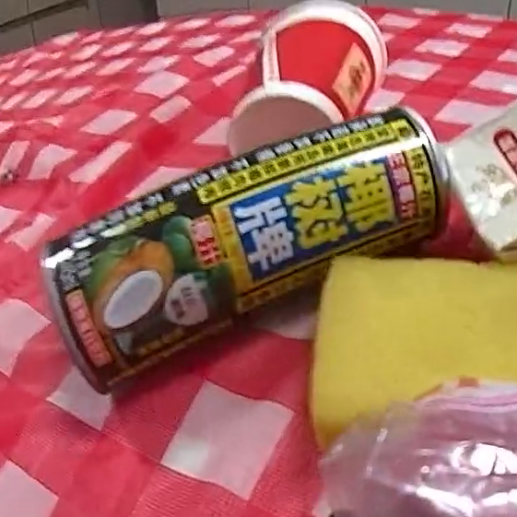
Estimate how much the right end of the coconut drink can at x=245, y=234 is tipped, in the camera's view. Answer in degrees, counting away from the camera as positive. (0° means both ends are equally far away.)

5

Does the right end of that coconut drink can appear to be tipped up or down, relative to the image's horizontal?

up

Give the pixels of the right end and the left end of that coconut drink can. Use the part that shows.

x=441, y=148 and x=63, y=342

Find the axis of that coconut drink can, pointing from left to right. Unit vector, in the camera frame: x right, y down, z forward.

x=0.90, y=-0.43, z=0.08

